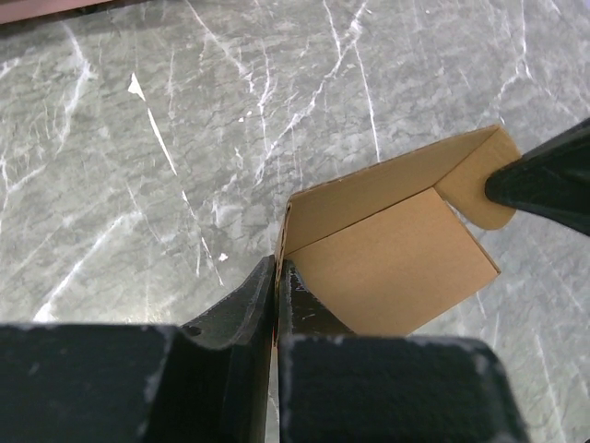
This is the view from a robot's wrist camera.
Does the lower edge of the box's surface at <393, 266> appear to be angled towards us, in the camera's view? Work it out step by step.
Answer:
Normal (right, down, forward): (0.18, -0.42, -0.89)
Result: yes
